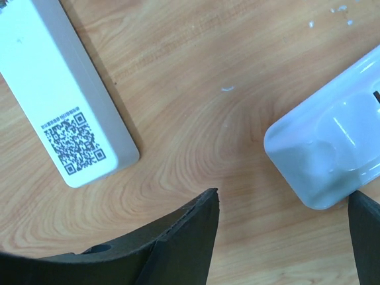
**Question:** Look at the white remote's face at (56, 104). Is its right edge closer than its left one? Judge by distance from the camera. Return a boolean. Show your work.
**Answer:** Normal (right, down, forward): [-0.40, 0.13, -0.91]
Result: True

